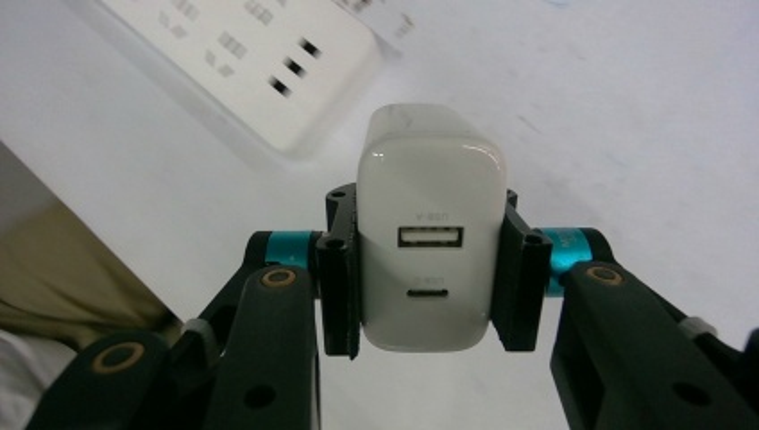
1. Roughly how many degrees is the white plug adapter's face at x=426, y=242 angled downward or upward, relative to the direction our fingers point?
0 degrees
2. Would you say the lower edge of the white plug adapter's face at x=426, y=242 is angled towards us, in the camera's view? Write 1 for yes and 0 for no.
0
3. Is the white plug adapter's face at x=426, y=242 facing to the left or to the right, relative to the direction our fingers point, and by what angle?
0 degrees
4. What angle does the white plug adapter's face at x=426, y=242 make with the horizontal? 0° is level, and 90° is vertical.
23 degrees
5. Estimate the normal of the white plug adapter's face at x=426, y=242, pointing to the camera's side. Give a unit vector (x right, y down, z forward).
[0.01, 0.32, -0.95]
